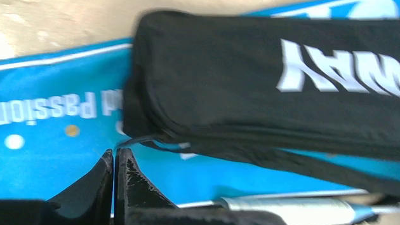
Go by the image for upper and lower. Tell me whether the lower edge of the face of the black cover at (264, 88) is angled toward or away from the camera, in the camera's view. Toward the camera.
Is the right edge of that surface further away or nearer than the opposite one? Further away.
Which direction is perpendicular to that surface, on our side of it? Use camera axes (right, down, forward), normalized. x=0.37, y=-0.33, z=-0.87
